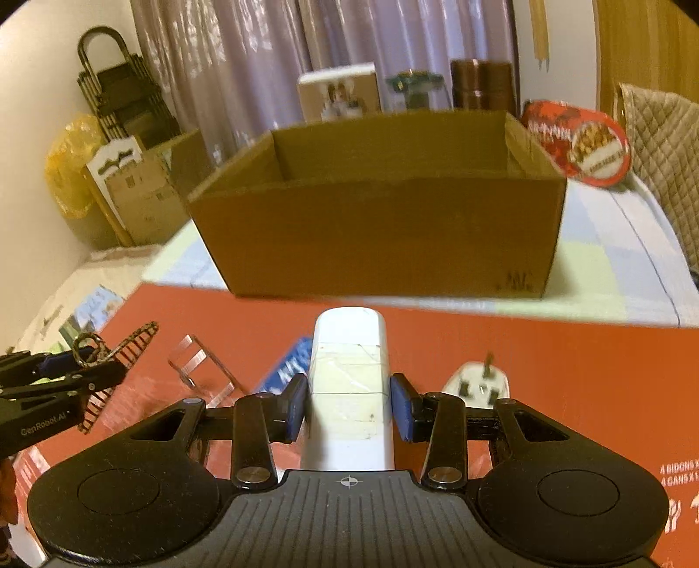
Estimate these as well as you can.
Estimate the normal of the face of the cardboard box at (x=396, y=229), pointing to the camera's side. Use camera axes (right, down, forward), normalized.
[-0.20, 0.70, -0.69]
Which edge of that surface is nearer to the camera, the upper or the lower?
the upper edge
